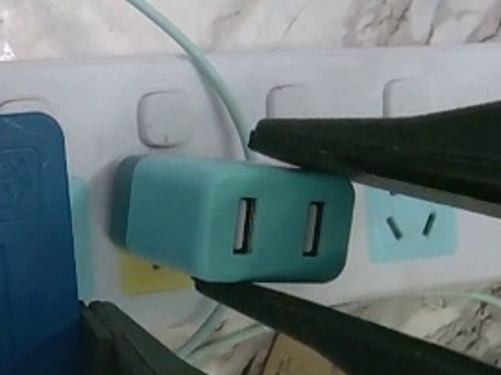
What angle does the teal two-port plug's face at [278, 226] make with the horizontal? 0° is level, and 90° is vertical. 4 deg.
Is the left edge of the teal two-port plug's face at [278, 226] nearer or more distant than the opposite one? Nearer.
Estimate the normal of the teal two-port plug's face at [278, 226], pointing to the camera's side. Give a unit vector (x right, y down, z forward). (0.56, 0.07, -0.82)
